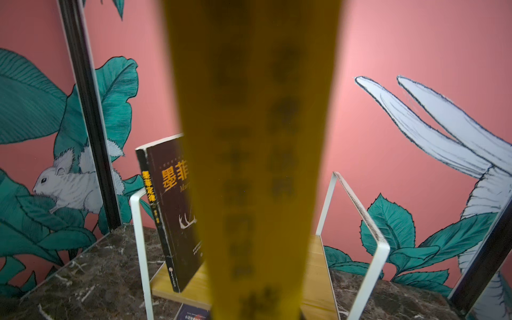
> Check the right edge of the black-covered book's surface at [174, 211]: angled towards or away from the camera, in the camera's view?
Away
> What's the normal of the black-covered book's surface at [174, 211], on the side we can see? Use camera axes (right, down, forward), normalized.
(0.96, -0.02, -0.27)
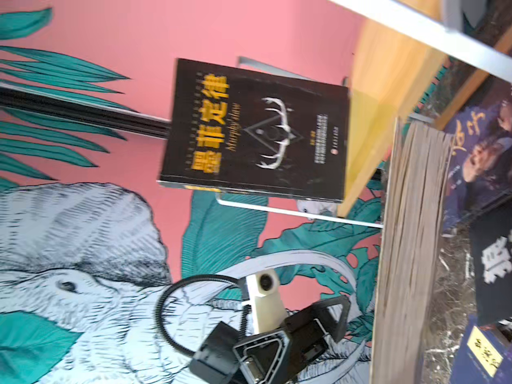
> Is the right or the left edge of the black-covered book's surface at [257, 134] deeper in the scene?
Left
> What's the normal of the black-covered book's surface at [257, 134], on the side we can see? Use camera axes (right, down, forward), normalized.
(-0.27, -0.28, -0.92)
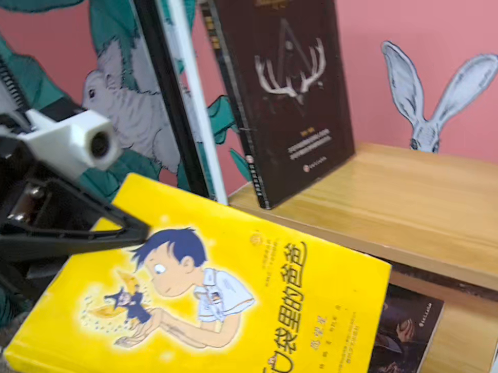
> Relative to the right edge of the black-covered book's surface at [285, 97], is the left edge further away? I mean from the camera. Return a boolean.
False
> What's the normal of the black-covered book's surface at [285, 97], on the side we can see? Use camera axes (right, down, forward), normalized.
(0.63, 0.00, -0.77)
